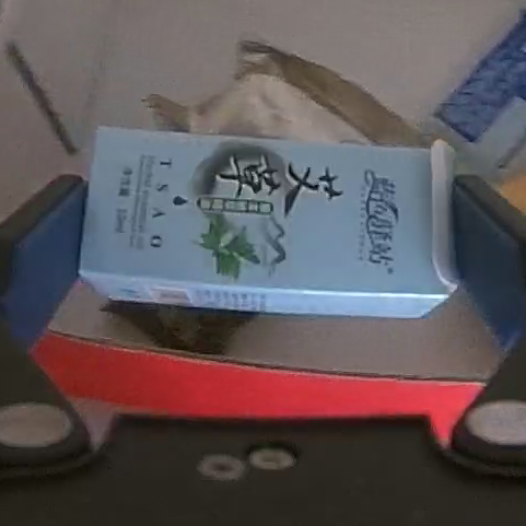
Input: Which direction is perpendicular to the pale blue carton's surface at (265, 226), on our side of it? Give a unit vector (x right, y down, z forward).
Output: [0.00, -0.23, -0.97]
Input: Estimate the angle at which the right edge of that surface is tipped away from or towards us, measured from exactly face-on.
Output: 0°
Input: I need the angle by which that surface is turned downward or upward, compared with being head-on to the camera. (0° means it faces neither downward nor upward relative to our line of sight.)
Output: Up by 16°
